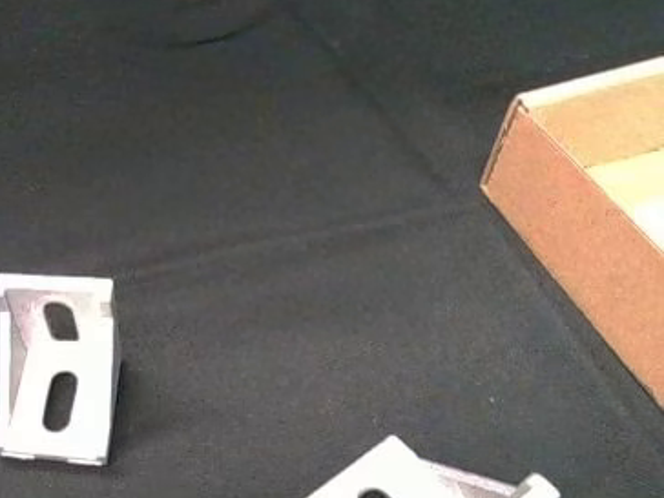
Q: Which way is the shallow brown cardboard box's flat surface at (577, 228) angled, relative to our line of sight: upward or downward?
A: down
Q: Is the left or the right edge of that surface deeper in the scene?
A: left
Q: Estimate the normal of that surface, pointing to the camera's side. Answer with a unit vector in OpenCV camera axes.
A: x=-0.90, y=0.25, z=-0.36
